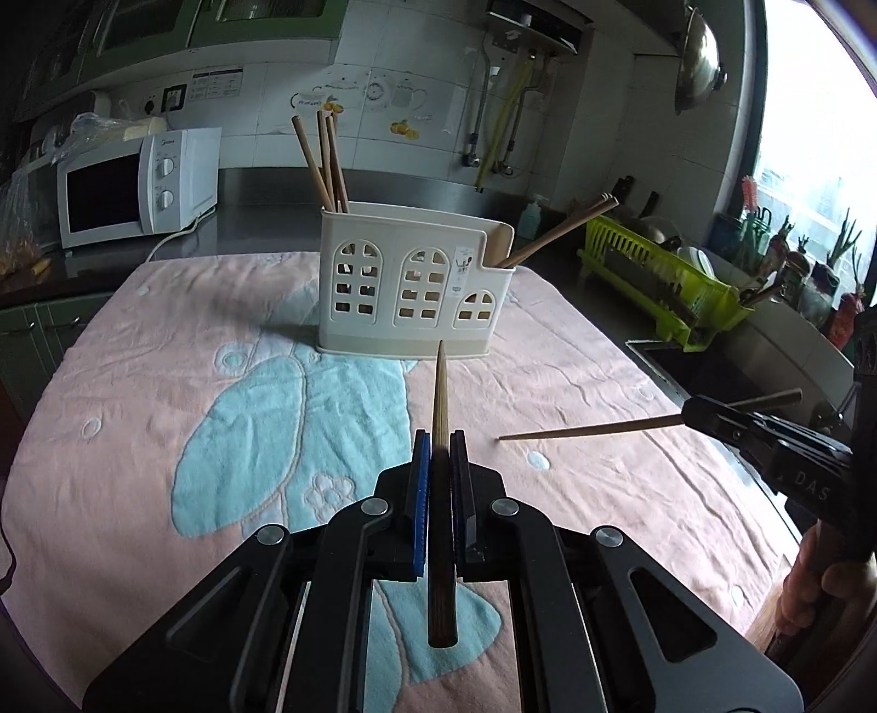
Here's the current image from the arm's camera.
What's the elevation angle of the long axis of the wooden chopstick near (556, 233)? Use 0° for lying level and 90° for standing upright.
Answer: 53 deg
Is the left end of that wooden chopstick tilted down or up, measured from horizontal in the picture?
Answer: down
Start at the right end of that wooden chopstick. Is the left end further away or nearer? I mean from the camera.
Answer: further away
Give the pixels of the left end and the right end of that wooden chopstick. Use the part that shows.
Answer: (497, 270) and (615, 197)
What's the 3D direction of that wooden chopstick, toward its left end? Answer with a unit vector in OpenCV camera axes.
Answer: (-0.68, 0.38, 0.62)
